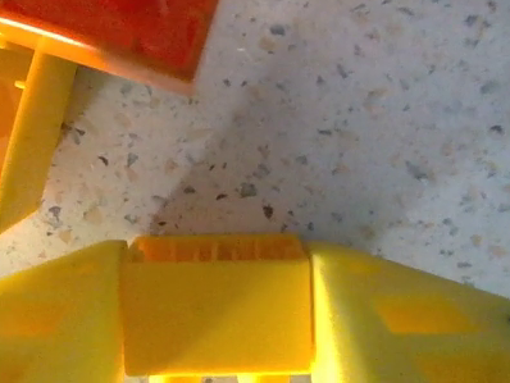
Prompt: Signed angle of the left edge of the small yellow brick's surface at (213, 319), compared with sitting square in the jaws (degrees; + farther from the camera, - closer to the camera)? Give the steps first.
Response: Normal (right, down, forward): (0.09, 0.14, -0.99)
Line between the fingertips: (1.00, -0.02, 0.08)
Result: -1

